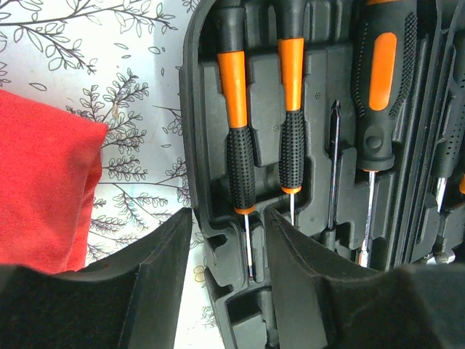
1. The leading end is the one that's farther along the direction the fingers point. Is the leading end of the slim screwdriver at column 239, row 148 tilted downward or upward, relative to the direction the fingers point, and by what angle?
upward by 64 degrees
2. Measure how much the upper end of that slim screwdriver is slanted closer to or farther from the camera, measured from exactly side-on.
closer to the camera by 23 degrees
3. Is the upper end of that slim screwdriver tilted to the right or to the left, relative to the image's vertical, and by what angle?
to the left by 5 degrees
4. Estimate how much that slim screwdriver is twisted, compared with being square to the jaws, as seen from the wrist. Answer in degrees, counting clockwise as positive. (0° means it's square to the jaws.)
-6
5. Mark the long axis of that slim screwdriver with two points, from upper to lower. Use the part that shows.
column 227, row 6 and column 251, row 277
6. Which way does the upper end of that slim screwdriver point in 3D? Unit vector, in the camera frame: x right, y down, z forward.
(-0.09, -0.91, -0.40)
